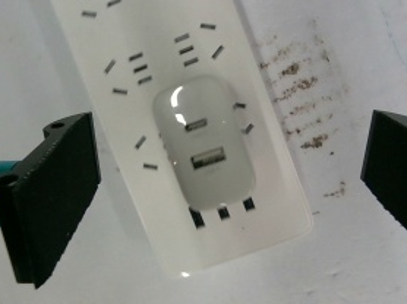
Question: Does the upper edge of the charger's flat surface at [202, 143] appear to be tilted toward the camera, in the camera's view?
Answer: yes

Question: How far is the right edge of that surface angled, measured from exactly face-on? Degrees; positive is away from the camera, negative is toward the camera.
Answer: -2

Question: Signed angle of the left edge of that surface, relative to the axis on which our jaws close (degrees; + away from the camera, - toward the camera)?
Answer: 4

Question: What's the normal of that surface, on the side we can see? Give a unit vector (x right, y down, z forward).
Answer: (-0.04, 0.18, -0.98)

